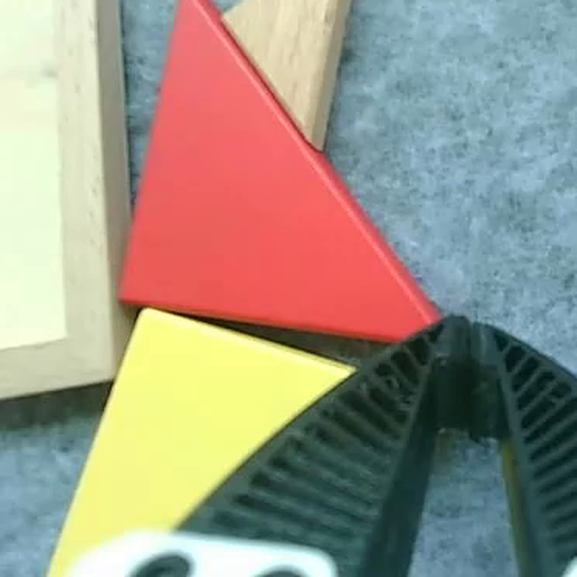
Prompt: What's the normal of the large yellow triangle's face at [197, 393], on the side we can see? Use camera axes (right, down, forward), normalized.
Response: [-0.39, -0.14, -0.91]

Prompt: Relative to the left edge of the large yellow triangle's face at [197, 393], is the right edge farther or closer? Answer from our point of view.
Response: closer

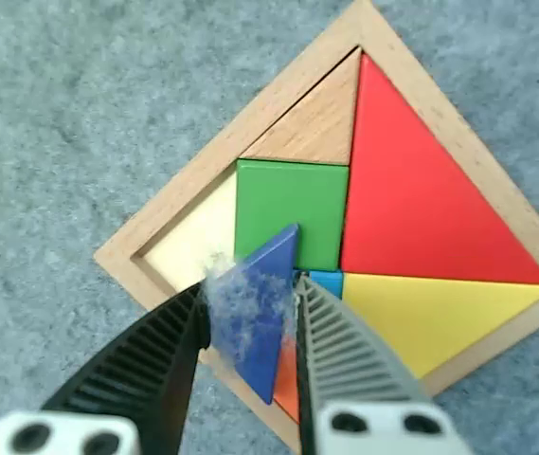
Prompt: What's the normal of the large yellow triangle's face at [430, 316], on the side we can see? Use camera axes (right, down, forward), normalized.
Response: [-0.01, 0.30, -0.95]

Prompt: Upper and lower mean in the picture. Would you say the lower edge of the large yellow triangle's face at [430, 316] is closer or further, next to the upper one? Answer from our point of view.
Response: further

